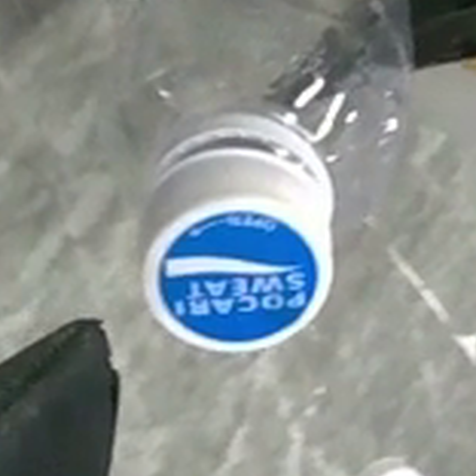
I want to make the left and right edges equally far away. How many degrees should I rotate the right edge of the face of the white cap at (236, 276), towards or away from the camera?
Turn it 1 deg away from the camera.
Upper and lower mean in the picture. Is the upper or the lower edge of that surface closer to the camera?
Upper.
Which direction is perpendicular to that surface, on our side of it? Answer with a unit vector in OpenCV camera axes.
(-0.02, 0.52, -0.86)
